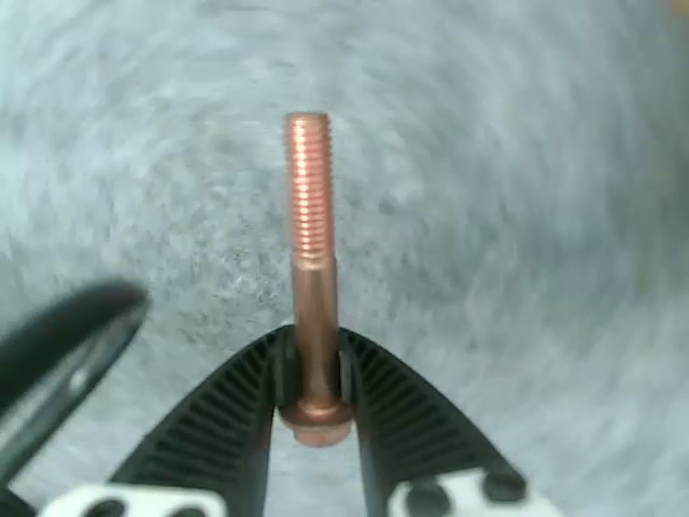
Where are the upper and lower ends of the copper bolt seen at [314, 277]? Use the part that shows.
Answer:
[307, 113] and [321, 445]
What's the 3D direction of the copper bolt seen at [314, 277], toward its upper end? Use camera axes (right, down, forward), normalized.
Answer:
(-0.01, -0.91, -0.42)
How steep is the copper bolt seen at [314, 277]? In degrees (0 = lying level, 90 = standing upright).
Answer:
1°
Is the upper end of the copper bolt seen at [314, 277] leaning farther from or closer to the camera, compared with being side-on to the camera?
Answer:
closer
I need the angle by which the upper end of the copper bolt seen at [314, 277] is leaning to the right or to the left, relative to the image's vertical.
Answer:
left by 2°
